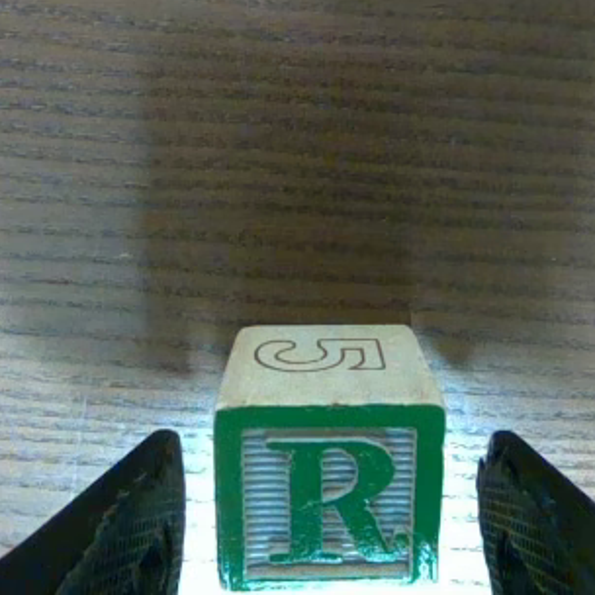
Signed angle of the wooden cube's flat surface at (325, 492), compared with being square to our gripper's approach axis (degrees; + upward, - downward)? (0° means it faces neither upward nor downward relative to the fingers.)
15
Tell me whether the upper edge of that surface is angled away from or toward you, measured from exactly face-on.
toward
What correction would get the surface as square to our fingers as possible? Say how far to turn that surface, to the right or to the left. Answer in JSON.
{"turn": "left", "degrees": 2}
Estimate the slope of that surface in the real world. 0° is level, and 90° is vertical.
0 degrees
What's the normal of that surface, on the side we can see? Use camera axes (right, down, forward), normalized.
[-0.02, 0.28, -0.96]
